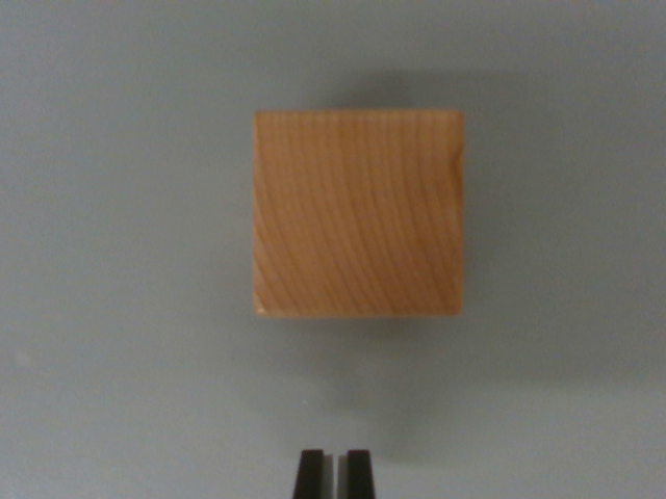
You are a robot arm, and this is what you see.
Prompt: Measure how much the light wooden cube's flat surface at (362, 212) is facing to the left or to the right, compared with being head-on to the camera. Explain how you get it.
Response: Normal (right, down, forward): x=0.02, y=0.00, z=-1.00
Result: 4 degrees to the right

